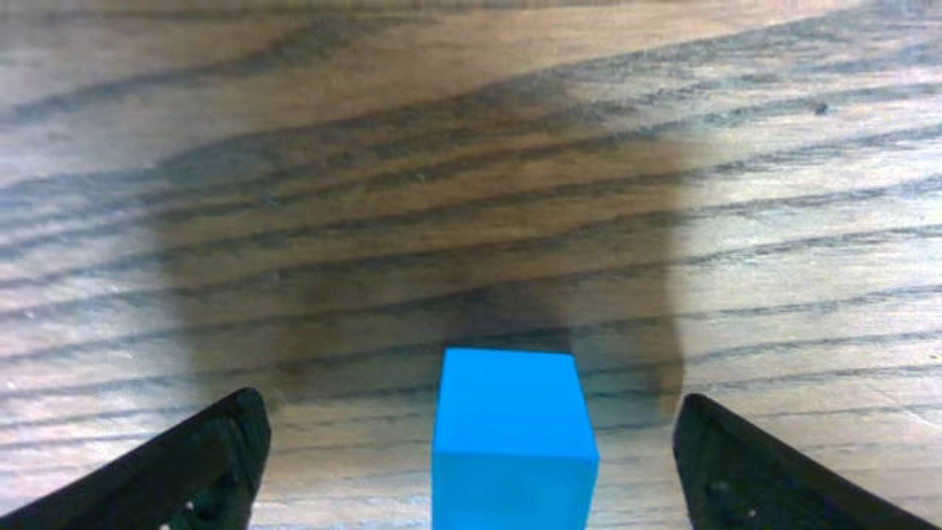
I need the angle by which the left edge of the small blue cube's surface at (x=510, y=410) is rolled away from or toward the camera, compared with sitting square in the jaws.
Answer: 1 deg toward the camera
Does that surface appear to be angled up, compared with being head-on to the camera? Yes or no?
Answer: yes
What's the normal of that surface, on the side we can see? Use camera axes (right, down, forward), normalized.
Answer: (0.04, -0.89, -0.45)
